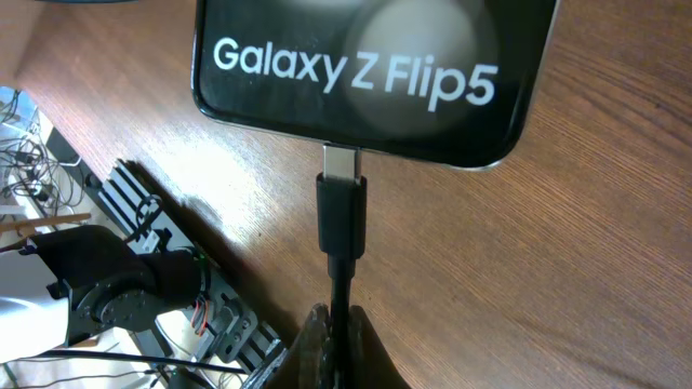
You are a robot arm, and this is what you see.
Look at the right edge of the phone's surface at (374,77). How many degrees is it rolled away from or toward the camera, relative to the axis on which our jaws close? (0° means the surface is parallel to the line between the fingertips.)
toward by 18°

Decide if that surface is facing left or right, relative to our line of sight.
left

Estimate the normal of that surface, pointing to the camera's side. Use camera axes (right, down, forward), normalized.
x=-0.31, y=0.10, z=-0.94

